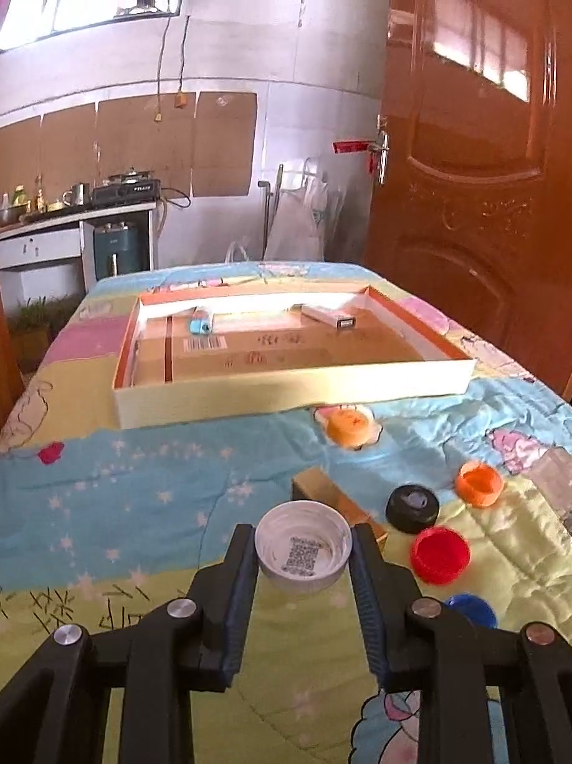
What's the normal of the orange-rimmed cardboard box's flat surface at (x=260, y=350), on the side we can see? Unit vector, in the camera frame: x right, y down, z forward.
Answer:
(0.05, -0.88, -0.47)
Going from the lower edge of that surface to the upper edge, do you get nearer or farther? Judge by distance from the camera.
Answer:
Farther.
